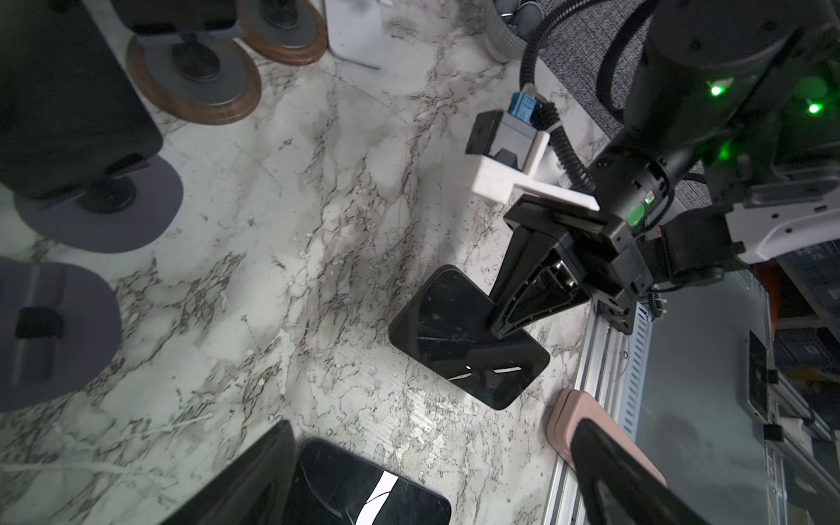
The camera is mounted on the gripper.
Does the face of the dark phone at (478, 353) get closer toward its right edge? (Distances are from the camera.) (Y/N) N
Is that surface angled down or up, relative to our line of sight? Down
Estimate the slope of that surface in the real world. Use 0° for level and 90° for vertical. 24°
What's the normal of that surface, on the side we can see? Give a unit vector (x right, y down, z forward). (0.42, 0.14, -0.90)
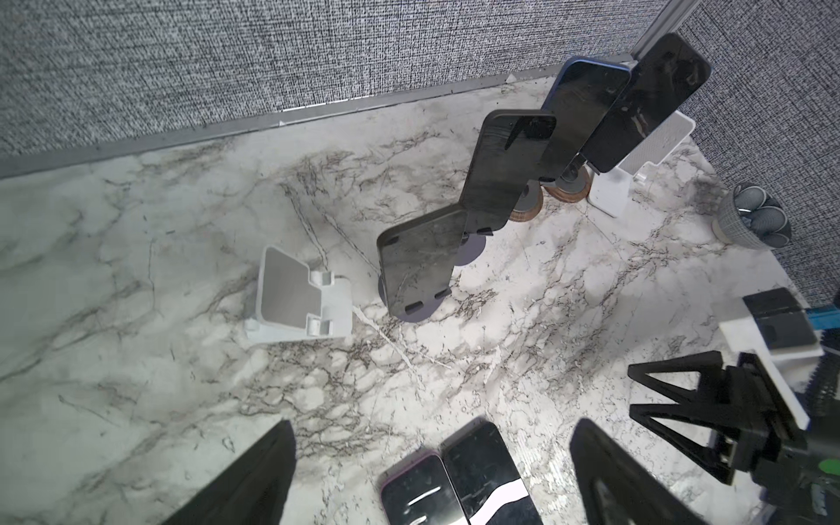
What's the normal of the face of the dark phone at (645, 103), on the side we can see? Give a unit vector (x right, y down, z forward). (-0.59, 0.44, -0.68)
